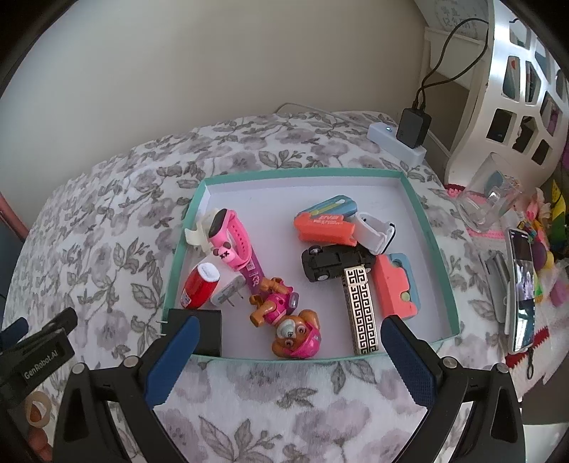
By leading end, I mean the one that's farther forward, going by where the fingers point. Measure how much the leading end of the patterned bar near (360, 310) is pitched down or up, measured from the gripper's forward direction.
up by 62 degrees

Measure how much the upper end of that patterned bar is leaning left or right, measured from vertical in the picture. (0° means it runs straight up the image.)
left by 9 degrees

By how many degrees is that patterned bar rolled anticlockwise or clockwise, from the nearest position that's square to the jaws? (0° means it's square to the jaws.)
anticlockwise by 10 degrees

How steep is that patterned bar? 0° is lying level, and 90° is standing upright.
18 degrees

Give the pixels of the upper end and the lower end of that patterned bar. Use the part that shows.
(352, 266) and (366, 354)

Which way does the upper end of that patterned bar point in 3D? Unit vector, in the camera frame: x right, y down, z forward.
x=-0.15, y=-0.94, z=0.32

